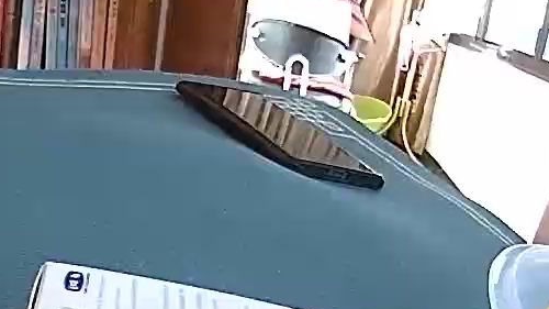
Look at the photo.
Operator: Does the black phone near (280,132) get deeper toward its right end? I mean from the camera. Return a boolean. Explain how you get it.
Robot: Ends: right (380,190); left (177,82)
Axis, left to right (right, down, forward): (0.69, 0.38, -0.61)
Result: False
